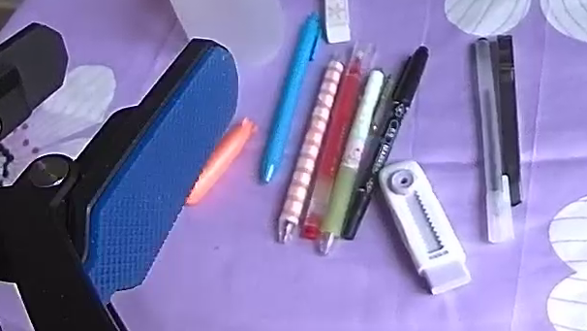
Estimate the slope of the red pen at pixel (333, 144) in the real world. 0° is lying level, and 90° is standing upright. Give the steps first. Ends: upper (360, 48); lower (308, 239)
Axis, lower to upper (right, down, forward): [0.28, -0.86, 0.43]
Up: [-0.26, -0.53, -0.81]
Result: 2 deg
